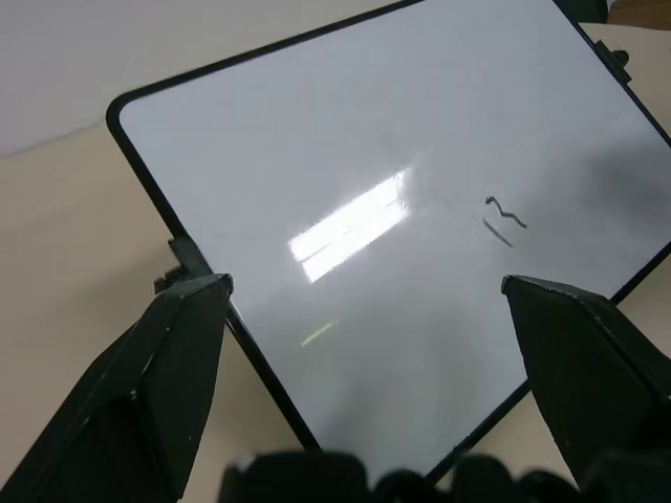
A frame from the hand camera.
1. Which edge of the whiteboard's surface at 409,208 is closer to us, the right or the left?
Left.
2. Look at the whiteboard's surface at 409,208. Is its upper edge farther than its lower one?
Yes.
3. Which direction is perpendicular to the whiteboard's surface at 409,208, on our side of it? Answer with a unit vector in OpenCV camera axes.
x=0.28, y=-0.29, z=-0.91
